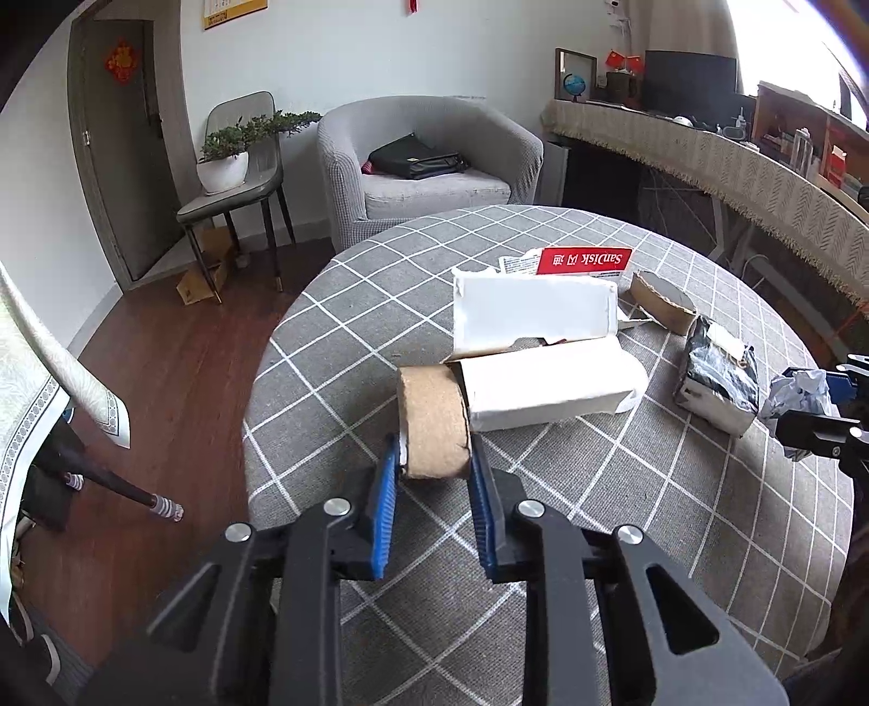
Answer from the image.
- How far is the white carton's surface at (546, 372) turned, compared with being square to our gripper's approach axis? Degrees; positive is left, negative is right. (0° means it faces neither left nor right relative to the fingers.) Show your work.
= Normal (right, down, forward): [0.01, -0.43, -0.90]
Fingers: [-0.02, -0.24, 0.97]
Result: 1
